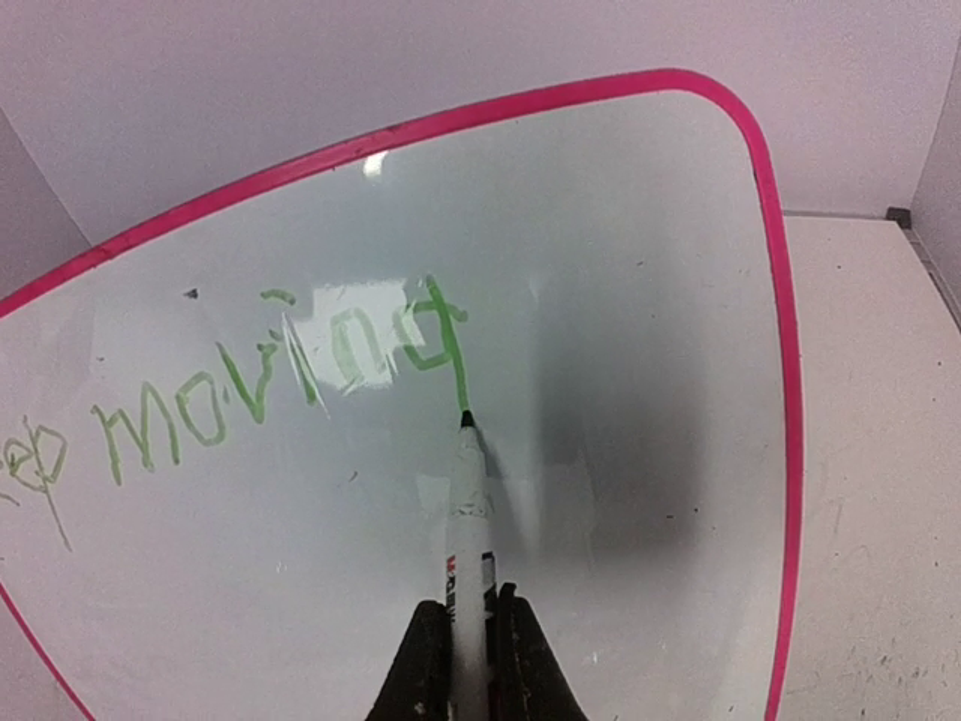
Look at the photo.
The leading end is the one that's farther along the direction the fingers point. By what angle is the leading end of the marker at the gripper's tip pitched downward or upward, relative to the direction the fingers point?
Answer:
0 degrees.
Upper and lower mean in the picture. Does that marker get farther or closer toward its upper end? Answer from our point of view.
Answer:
Farther.
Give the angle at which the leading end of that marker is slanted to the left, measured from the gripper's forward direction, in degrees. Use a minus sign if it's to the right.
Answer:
1
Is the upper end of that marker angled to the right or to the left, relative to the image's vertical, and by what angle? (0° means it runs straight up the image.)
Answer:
1 degree to the left.
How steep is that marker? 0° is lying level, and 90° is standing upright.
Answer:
23 degrees.
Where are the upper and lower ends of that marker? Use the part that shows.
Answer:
[466, 410] and [473, 720]
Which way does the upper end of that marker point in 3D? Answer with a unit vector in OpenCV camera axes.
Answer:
(-0.04, -0.44, 0.90)
